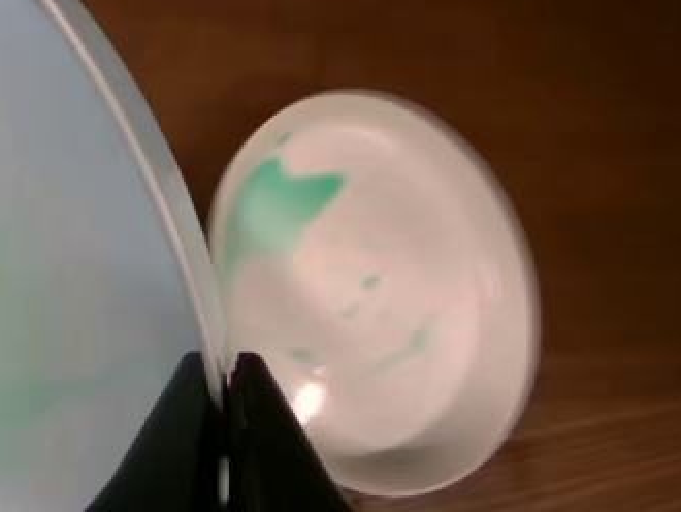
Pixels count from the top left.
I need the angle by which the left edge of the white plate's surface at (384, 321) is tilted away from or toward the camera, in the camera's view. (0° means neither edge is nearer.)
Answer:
37° toward.
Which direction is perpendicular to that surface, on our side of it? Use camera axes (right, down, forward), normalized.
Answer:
[0.56, -0.16, -0.82]
